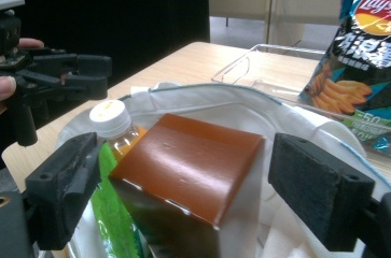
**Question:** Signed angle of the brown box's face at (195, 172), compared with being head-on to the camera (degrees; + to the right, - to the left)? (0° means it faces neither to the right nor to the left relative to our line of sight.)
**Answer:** -6

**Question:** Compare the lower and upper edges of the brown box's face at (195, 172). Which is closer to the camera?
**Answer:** the lower edge

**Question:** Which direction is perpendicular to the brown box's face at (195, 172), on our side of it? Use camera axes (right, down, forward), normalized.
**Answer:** [-0.09, -0.76, -0.64]

